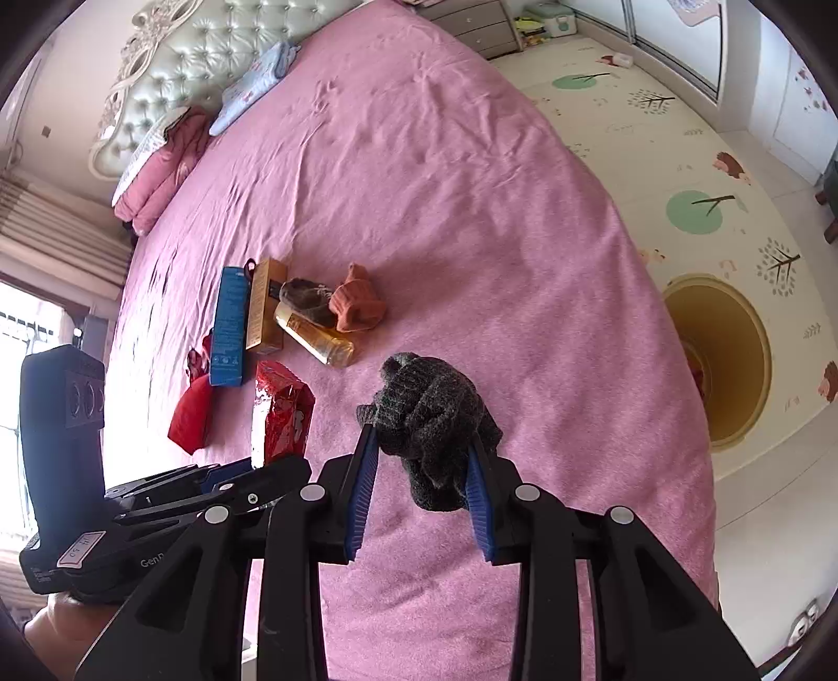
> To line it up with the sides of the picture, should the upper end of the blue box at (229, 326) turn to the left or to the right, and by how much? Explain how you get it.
Ends: upper (238, 267); lower (225, 386)
Result: turn it 7° to the left
